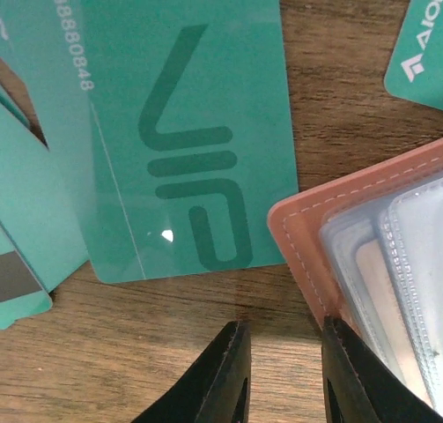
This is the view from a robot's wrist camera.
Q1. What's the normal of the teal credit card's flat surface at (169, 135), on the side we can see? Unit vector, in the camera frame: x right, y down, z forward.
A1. [-0.16, 0.35, -0.92]

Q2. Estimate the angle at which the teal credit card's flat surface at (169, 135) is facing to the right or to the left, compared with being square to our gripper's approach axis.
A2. To the right by 1°.

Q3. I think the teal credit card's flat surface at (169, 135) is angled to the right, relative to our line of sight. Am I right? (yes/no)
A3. No.

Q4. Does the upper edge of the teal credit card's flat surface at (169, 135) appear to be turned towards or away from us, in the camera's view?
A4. Towards us.

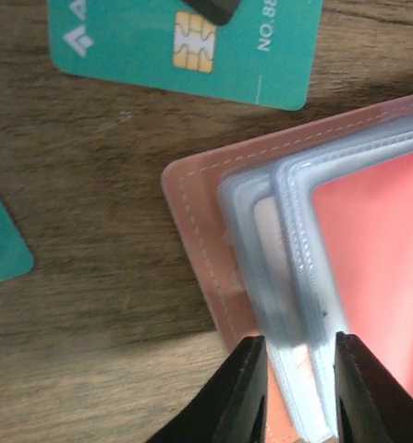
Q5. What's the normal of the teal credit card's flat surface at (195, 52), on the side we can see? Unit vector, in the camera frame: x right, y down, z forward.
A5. [0.12, 0.35, -0.93]

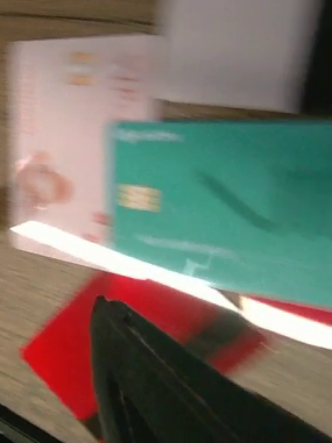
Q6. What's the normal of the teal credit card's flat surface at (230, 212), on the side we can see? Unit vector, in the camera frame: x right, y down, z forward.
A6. [-0.24, 0.27, -0.93]

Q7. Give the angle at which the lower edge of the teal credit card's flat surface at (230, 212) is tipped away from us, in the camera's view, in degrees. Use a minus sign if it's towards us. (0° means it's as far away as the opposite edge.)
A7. 15

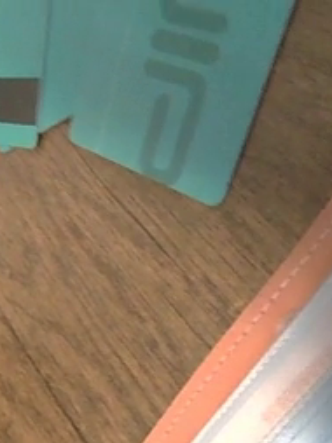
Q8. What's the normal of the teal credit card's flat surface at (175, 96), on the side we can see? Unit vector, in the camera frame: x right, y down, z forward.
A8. [-0.68, -0.02, -0.74]

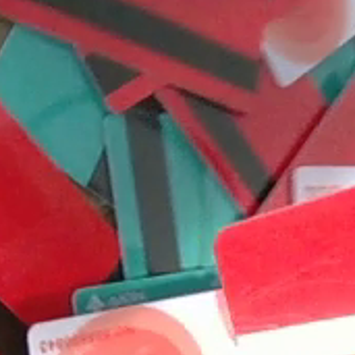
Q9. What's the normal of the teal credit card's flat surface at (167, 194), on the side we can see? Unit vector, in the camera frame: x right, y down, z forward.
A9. [0.61, -0.15, -0.78]

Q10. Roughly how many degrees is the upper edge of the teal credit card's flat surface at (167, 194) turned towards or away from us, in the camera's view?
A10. Away from us by 9°.

